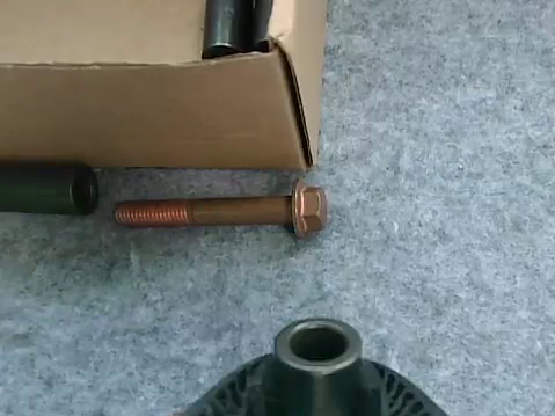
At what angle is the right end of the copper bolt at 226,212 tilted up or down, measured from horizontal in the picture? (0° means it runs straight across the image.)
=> 2° up
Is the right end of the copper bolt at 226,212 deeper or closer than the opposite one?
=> closer
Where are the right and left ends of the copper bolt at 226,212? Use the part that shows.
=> 326,209 and 115,215
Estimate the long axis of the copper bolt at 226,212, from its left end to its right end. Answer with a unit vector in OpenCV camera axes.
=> [0.97, -0.04, -0.24]
